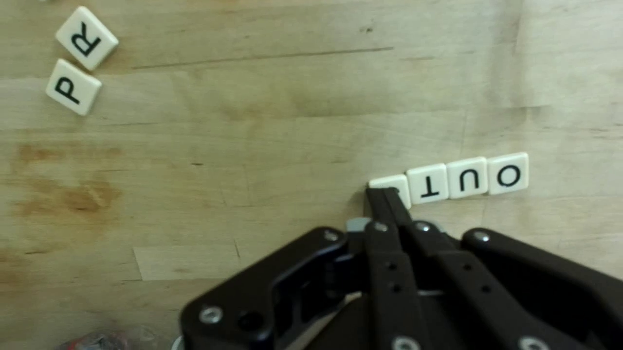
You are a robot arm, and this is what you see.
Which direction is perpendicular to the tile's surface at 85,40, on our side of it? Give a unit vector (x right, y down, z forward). x=-0.03, y=0.41, z=-0.91
